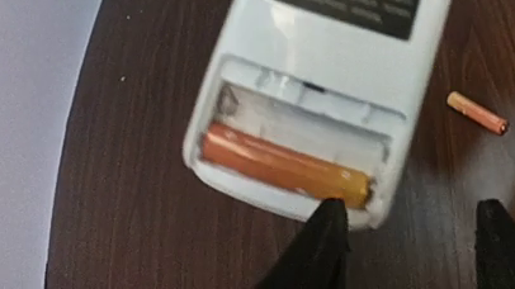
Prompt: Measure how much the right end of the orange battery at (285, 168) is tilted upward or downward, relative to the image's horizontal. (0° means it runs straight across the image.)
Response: 18° downward

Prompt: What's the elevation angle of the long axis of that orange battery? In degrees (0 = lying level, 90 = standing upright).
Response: 37°

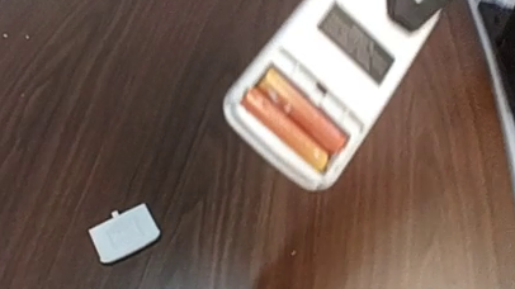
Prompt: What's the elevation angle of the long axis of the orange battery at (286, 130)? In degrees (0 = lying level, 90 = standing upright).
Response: 31°

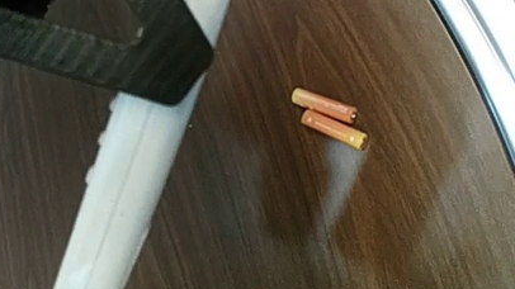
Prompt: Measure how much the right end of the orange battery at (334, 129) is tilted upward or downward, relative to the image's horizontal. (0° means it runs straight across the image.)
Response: 24° downward

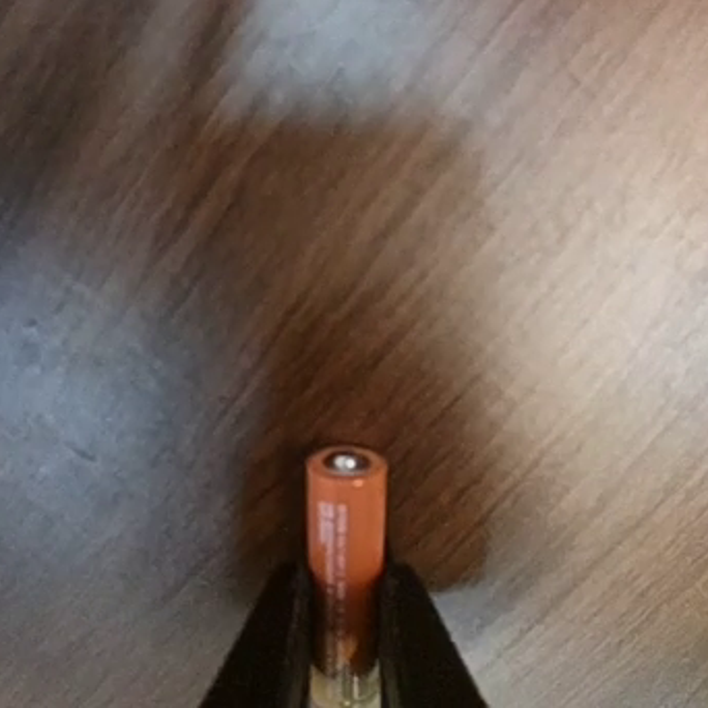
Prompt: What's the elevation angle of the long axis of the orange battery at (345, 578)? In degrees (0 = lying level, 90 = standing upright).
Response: 7°

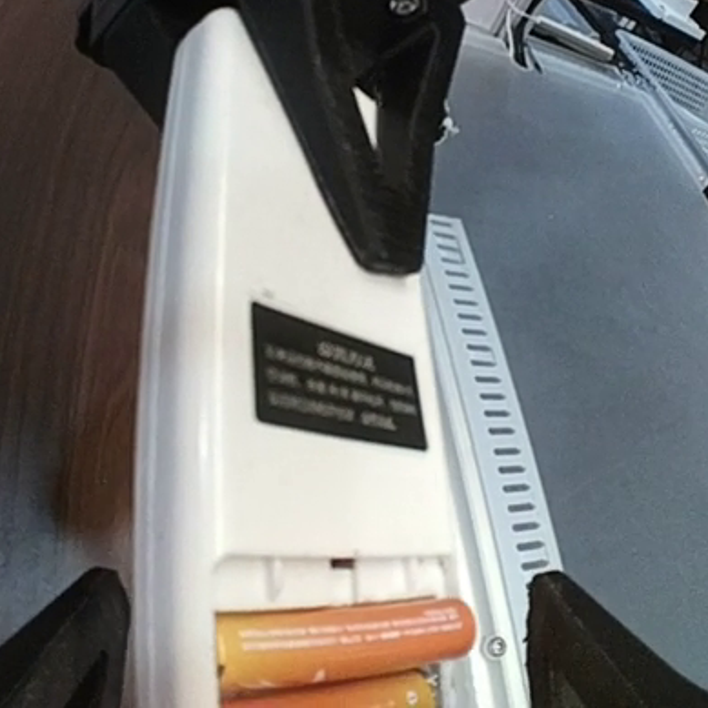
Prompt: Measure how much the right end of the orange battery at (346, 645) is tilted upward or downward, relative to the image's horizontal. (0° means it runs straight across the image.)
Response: 7° upward

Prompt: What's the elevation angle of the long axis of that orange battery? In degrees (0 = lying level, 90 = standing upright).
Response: 16°

